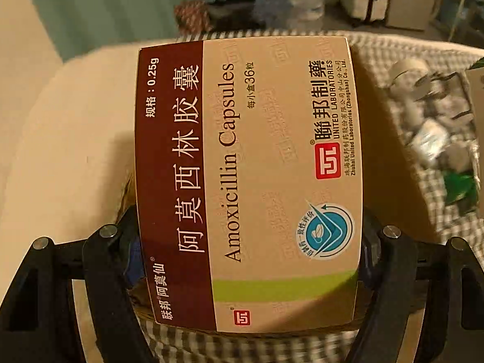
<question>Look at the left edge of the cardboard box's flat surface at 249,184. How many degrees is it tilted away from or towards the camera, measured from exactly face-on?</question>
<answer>3 degrees away</answer>
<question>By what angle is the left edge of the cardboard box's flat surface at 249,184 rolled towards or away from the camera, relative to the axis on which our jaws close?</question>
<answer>4 degrees away</answer>
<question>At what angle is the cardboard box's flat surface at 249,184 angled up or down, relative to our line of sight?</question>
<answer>5 degrees down</answer>
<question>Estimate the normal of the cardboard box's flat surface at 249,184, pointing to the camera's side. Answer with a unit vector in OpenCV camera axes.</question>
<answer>(-0.09, 0.07, -0.99)</answer>
